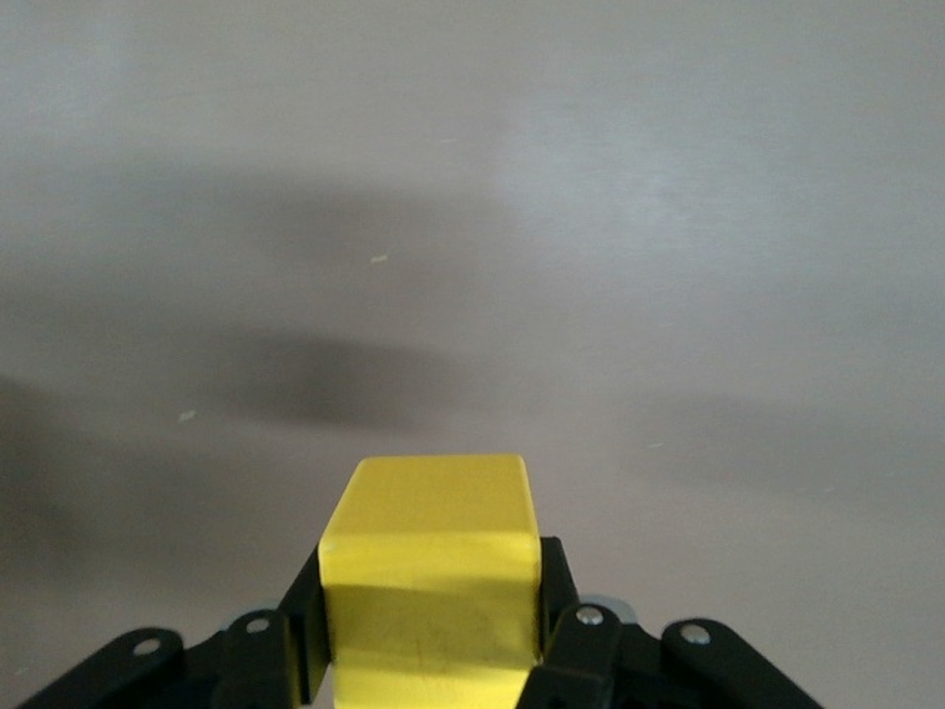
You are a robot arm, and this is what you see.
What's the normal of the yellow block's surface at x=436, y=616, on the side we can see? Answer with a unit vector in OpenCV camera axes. [-0.01, 0.14, -0.99]
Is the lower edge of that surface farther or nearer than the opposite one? farther
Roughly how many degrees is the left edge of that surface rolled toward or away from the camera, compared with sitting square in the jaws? away by 1°
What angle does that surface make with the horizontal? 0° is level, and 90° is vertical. 6°
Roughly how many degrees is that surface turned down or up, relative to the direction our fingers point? down by 2°
